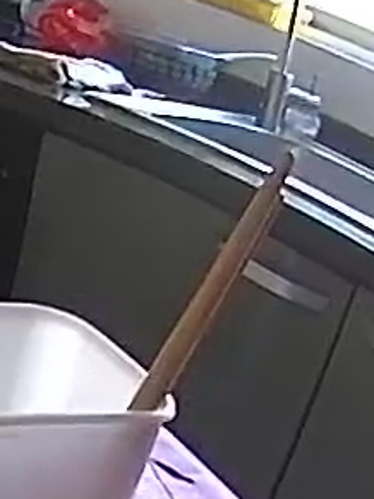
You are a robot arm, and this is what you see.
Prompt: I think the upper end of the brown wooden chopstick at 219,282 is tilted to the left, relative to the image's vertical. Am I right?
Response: no

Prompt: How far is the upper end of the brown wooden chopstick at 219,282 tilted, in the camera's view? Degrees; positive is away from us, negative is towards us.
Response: -12

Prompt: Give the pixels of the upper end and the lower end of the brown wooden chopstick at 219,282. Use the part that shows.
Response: 293,151 and 140,414

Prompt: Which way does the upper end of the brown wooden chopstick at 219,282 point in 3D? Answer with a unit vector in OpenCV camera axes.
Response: (0.49, -0.85, -0.19)

